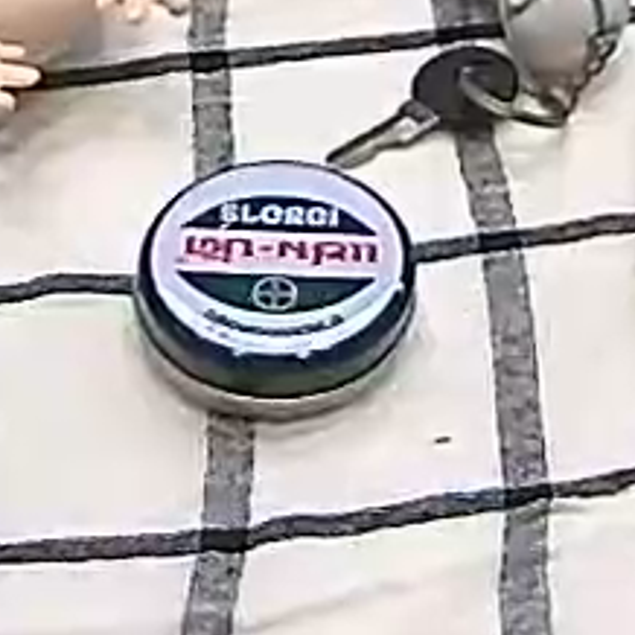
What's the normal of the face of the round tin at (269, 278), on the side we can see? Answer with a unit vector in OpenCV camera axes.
(0.05, -0.56, -0.82)

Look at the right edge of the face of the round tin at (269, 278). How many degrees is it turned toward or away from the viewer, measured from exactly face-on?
Away from the viewer by 2°

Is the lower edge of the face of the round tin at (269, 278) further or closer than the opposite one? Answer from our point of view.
Closer

